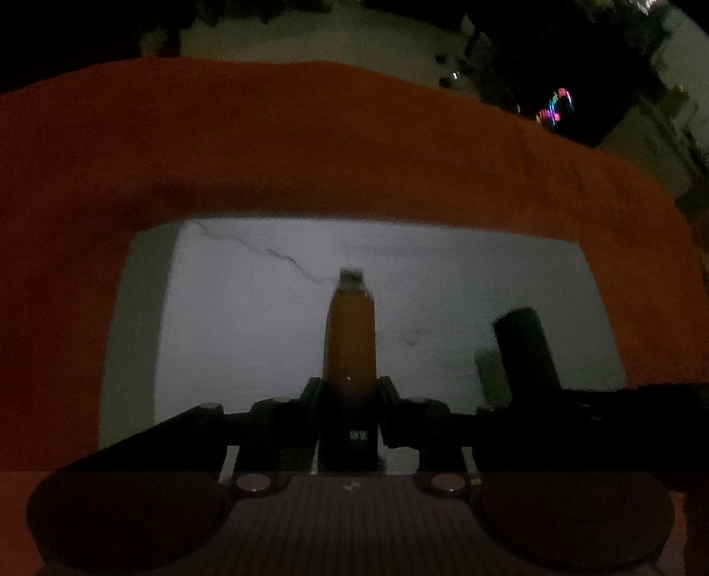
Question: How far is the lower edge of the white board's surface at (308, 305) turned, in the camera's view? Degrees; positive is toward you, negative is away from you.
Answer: 23

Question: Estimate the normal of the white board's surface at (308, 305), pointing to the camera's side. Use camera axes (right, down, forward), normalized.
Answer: x=0.19, y=-0.44, z=-0.88

